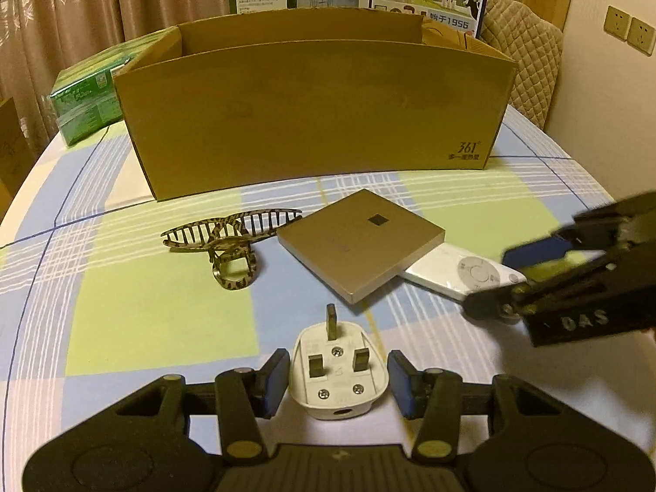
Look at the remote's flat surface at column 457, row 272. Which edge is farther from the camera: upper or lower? Upper.
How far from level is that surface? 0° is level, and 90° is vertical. 8°.
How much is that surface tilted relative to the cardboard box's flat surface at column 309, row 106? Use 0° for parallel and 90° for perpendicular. 82°.
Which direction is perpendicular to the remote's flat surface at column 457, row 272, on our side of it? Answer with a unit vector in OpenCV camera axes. [-0.10, -0.72, -0.69]
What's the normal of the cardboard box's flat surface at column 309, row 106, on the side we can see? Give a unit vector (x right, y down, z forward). [0.18, 0.76, -0.62]
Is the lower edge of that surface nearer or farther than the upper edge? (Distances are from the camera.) Farther.
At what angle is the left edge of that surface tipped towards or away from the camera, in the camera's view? Towards by 8°.
